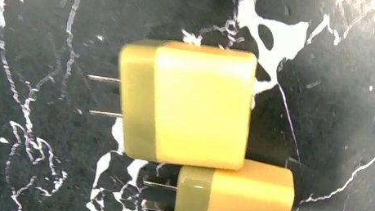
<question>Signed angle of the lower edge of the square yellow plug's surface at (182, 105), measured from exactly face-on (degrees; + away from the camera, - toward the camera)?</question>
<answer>16</answer>
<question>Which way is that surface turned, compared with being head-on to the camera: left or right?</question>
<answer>left</answer>
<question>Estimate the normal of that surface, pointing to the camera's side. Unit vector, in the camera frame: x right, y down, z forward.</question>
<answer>(-0.19, 0.27, -0.94)</answer>
